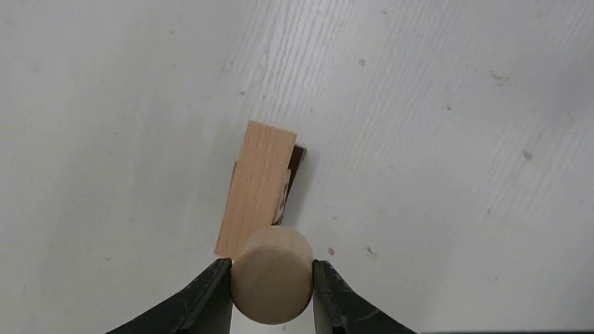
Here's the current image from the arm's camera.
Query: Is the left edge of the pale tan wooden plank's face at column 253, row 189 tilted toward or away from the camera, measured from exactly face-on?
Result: away
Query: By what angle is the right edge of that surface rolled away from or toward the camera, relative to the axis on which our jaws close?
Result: toward by 6 deg
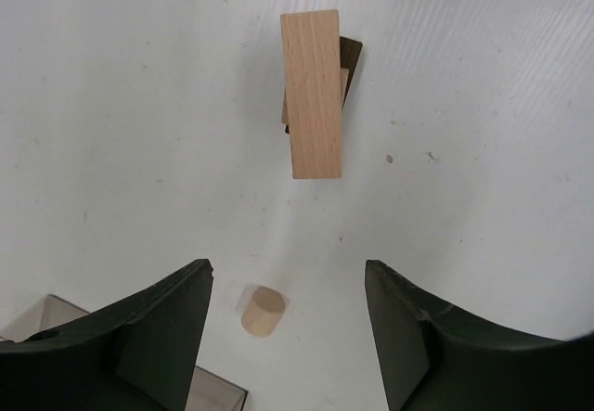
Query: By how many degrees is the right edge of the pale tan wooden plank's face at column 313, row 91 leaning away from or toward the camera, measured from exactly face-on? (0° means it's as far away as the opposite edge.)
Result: toward by 7 deg
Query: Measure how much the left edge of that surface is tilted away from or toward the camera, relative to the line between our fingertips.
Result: away by 9 deg
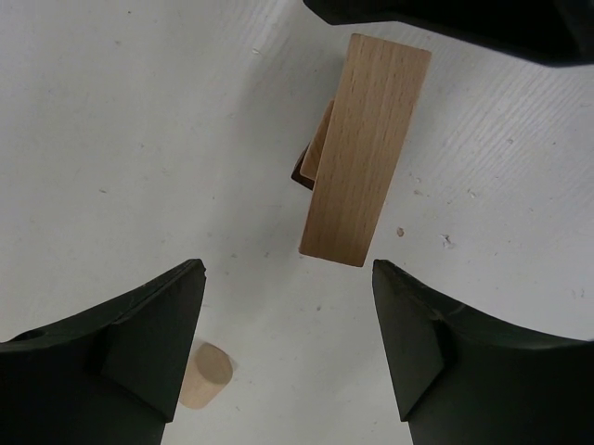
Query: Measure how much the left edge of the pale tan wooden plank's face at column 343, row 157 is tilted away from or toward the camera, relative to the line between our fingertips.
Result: away by 4 deg
